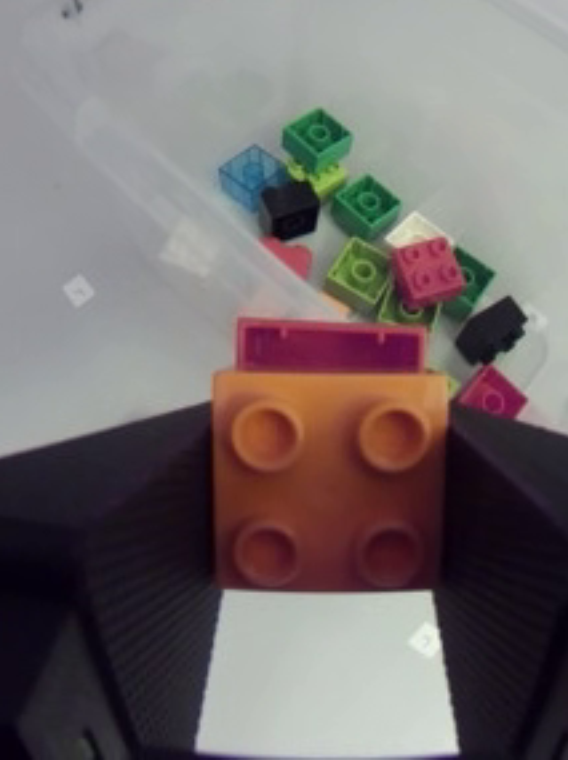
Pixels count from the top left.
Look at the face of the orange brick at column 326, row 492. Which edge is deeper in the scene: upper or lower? The lower edge
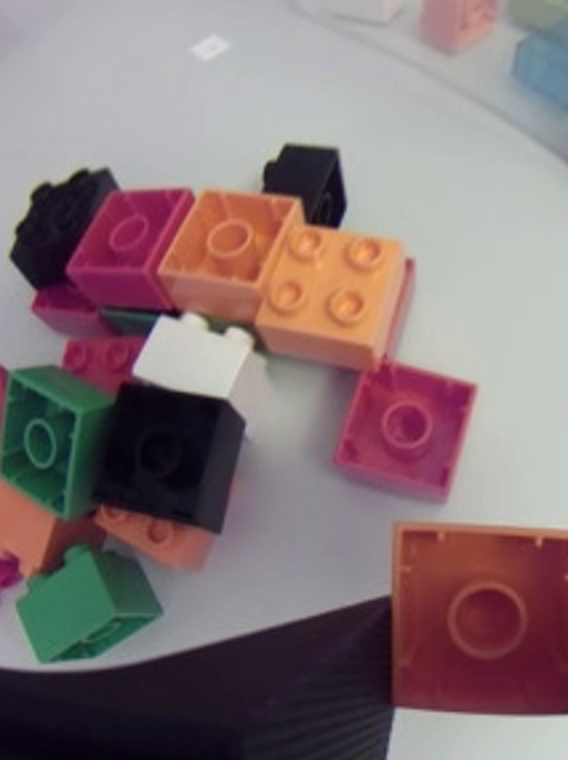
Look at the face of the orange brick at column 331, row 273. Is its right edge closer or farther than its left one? Closer
